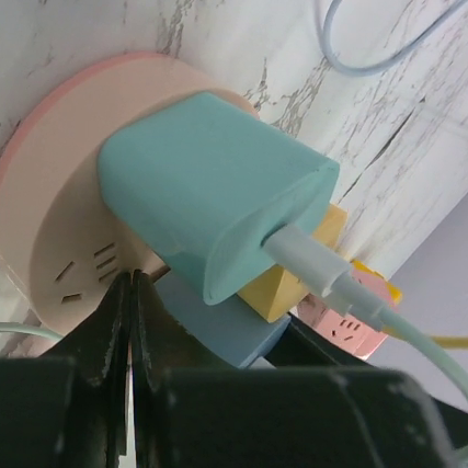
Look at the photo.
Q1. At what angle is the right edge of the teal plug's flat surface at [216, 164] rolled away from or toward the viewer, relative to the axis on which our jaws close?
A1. toward by 8°

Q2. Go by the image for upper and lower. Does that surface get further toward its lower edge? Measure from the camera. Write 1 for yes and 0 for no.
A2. 0

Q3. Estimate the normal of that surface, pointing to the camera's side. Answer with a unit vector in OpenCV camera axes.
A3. [0.03, -0.65, -0.76]

